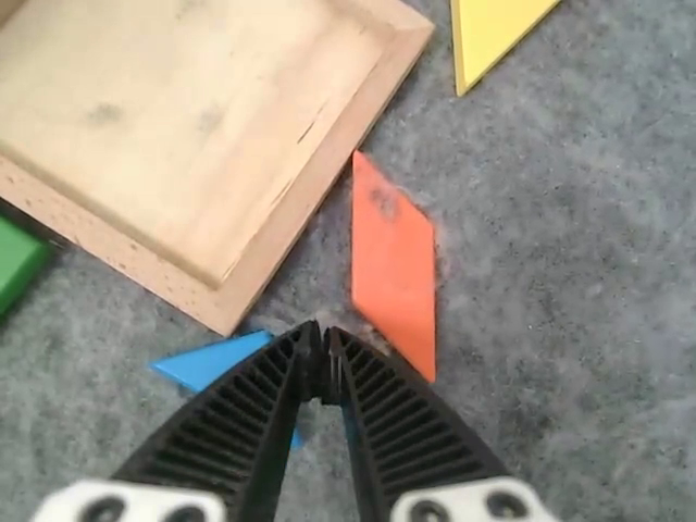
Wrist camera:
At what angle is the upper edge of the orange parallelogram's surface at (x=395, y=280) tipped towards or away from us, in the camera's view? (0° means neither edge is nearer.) Away from us by 1°.
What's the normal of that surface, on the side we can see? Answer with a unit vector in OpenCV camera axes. (-0.01, -0.06, -1.00)
